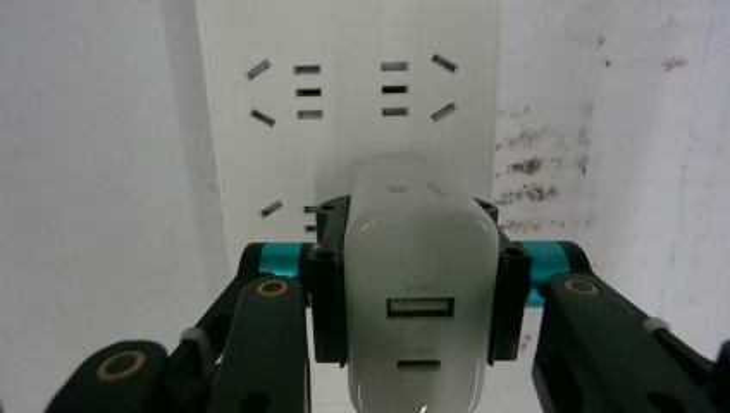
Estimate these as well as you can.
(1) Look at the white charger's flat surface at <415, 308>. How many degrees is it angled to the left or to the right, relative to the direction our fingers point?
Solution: 0 deg
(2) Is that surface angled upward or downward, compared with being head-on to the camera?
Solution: downward
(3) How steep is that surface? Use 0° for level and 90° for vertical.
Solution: 3 deg
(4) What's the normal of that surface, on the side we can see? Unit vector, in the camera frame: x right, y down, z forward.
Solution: x=0.00, y=0.29, z=-0.96
